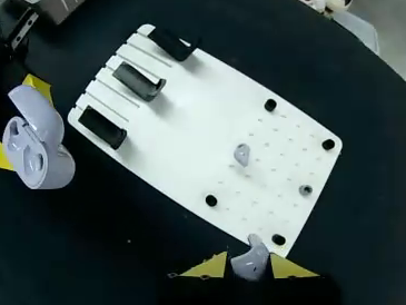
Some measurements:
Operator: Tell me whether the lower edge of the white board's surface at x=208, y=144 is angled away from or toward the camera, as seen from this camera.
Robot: Toward the camera
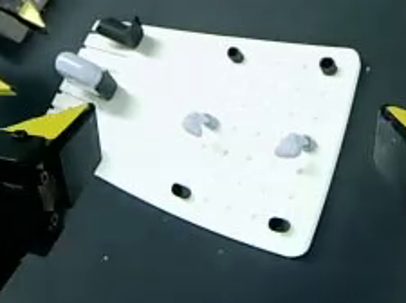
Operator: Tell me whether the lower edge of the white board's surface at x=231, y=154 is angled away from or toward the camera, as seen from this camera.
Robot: Toward the camera
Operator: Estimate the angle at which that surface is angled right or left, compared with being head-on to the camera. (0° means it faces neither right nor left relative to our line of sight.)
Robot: Left by 25 degrees
